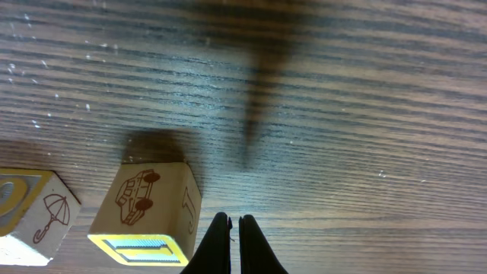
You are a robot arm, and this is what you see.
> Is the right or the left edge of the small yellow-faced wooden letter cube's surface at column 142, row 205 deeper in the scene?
The left edge.
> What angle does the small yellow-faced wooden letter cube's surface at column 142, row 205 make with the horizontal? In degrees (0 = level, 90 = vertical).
85°.
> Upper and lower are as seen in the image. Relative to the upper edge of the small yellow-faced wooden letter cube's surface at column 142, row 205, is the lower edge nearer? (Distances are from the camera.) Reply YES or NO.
YES
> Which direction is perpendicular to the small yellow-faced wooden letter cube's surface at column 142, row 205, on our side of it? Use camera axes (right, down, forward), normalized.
x=-0.10, y=-0.65, z=-0.75
